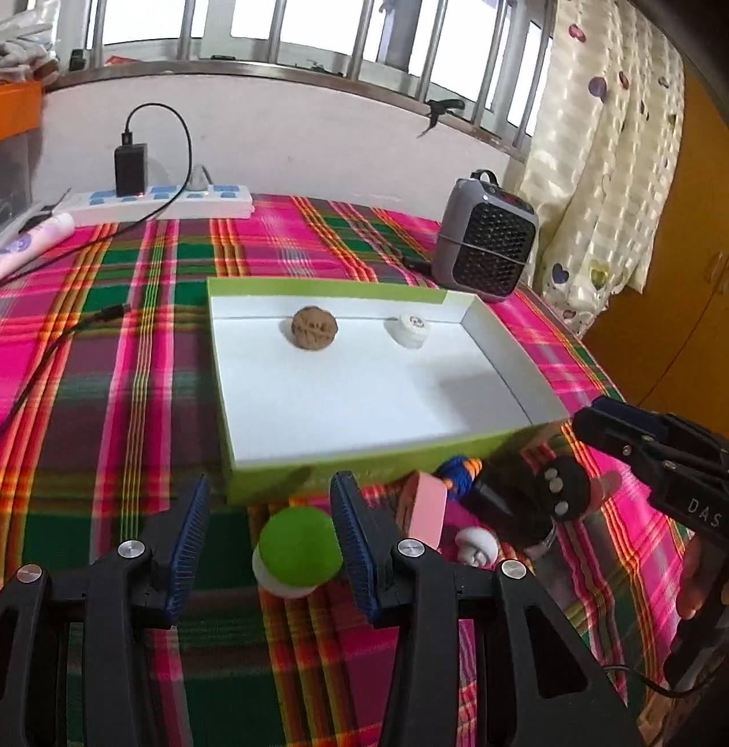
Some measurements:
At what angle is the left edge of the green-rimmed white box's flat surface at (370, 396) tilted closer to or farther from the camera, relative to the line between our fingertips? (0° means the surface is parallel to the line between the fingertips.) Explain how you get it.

Normal (right, down, forward): (0.32, -0.69, -0.65)
Line between the fingertips: (0.96, 0.01, 0.28)
Result: closer by 7°

